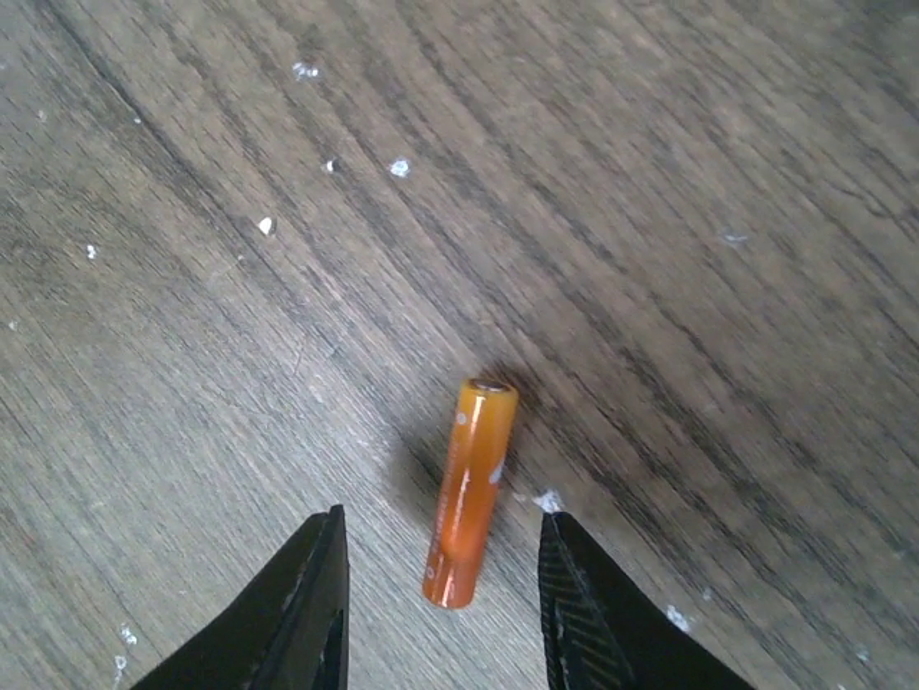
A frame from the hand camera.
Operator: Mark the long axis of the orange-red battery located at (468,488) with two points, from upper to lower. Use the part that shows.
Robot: (491,380) and (443,606)
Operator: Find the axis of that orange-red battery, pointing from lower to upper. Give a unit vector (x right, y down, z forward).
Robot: (0.19, -0.96, -0.20)
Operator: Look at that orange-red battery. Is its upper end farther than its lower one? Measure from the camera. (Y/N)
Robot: N
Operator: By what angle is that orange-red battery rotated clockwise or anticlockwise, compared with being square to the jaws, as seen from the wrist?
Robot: Clockwise by 11°.
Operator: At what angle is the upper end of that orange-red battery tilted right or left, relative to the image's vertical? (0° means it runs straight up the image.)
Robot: Right by 12°.
